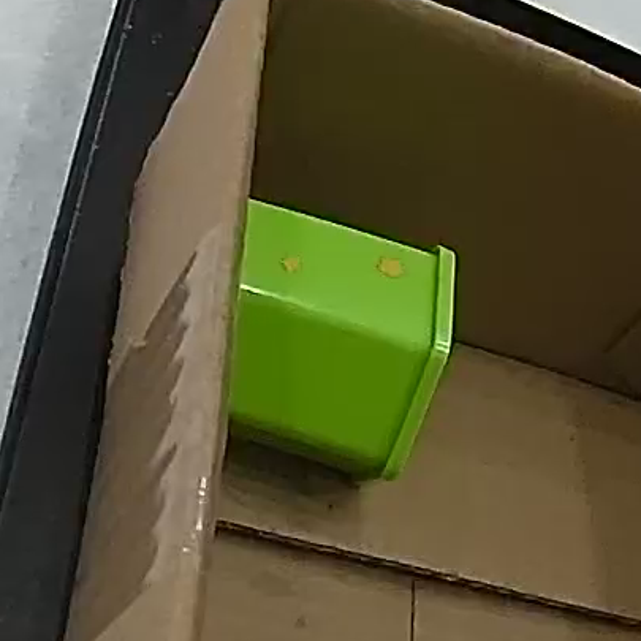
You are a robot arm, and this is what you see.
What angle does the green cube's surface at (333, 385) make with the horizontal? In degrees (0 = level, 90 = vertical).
73 deg

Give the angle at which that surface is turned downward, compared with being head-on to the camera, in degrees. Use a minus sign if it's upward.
38

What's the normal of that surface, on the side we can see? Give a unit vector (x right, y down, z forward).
x=-0.05, y=0.57, z=-0.82

